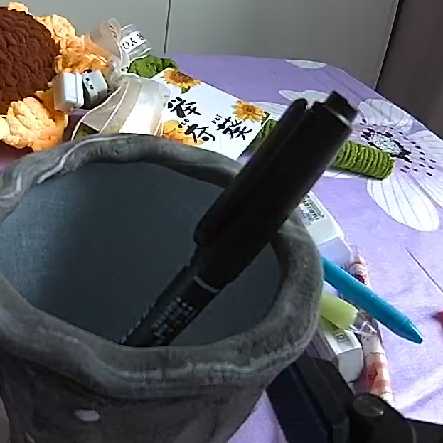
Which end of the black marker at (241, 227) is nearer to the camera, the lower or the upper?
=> the upper end
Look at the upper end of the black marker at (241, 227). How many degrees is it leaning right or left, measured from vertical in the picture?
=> right by 38 degrees
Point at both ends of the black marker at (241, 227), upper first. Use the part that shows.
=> (338, 94) and (136, 355)
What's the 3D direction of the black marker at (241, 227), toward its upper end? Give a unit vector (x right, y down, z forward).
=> [0.56, -0.74, -0.36]
